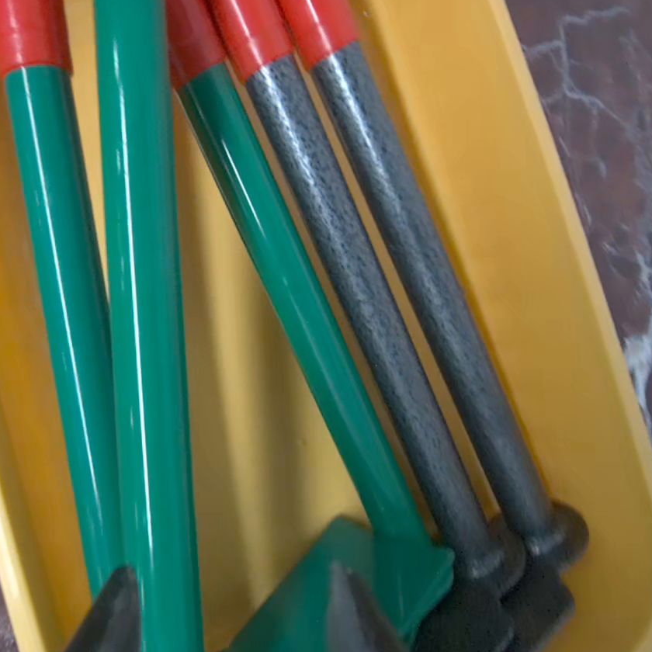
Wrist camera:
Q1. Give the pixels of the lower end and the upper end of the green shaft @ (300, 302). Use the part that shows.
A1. (406, 548) and (201, 73)

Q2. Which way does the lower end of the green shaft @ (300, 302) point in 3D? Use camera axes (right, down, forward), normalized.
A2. x=0.39, y=0.86, z=0.32

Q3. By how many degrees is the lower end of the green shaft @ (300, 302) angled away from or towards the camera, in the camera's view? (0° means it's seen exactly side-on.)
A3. 19° away from the camera

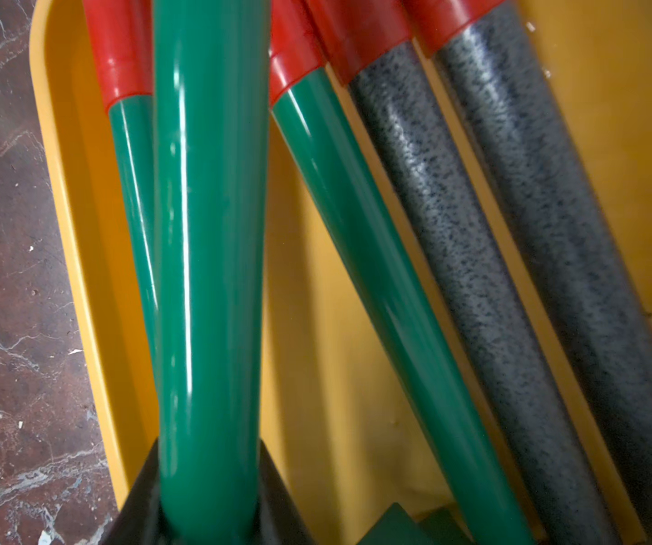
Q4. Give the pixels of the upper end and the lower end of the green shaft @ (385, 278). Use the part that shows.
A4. (296, 83) and (506, 544)

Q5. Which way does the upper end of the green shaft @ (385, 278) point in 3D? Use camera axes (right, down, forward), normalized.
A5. x=-0.42, y=-0.87, z=-0.27

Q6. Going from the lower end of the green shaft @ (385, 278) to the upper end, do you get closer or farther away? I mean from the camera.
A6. closer

